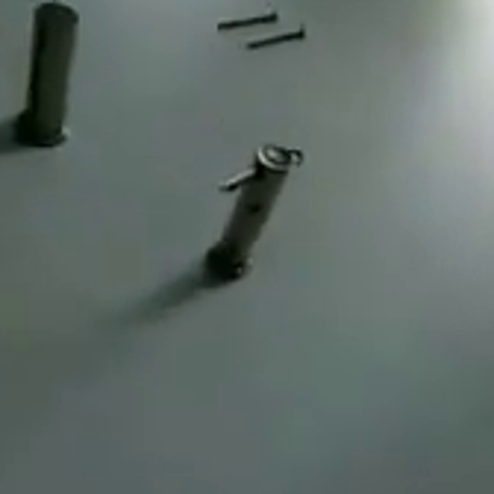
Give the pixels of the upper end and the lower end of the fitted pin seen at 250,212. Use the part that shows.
280,143 and 218,281

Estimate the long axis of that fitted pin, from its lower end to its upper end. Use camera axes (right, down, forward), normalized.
x=0.28, y=-0.62, z=-0.73

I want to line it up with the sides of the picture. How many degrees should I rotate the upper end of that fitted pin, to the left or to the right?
Turn it to the left by 24 degrees.

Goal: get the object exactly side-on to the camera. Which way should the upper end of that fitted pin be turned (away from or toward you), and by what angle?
Turn it away from me by 45 degrees.

